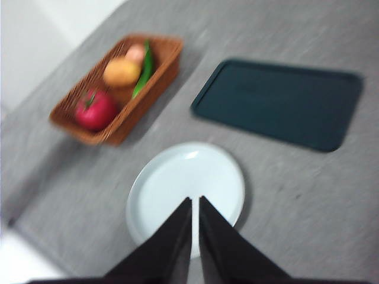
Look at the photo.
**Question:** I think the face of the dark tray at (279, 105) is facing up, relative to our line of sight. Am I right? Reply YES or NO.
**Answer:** YES

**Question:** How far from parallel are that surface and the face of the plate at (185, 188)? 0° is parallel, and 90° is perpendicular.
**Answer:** 1 deg

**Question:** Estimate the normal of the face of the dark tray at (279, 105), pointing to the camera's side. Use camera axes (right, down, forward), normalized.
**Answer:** (-0.34, -0.55, -0.76)

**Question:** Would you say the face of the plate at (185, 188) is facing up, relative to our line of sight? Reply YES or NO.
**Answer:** YES

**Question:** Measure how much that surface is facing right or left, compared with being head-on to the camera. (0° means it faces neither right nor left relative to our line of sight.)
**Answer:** 22 deg left

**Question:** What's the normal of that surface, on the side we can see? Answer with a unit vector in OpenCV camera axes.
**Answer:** (-0.33, -0.53, -0.78)

